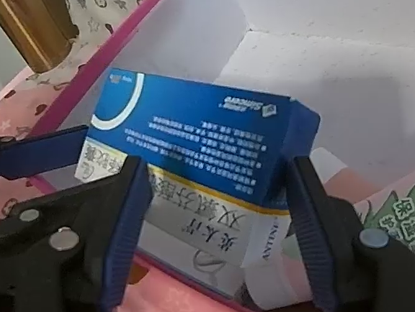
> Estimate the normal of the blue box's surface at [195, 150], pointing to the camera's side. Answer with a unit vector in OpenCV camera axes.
(-0.56, -0.20, -0.80)
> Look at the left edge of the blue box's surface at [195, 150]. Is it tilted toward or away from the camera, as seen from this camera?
away
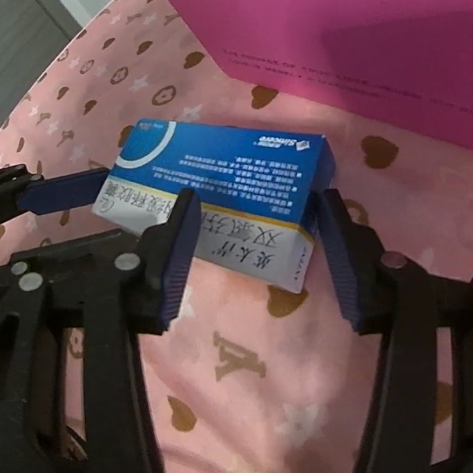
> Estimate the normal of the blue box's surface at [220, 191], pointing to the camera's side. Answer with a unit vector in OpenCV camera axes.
(-0.43, -0.24, -0.87)
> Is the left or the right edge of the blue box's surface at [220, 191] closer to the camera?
right
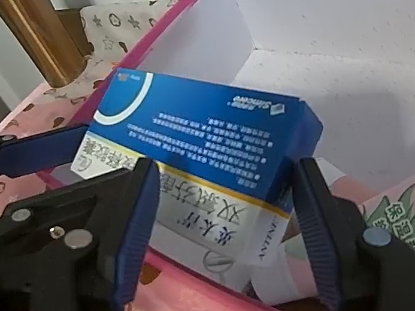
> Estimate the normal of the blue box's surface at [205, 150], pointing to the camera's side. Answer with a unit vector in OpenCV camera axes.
(-0.53, -0.30, -0.79)
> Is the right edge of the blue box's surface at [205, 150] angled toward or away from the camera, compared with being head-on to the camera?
toward
